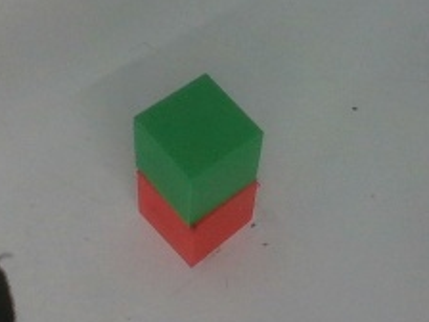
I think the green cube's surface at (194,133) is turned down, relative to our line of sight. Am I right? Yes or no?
no

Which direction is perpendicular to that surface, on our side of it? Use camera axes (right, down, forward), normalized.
[0.06, -0.50, -0.86]

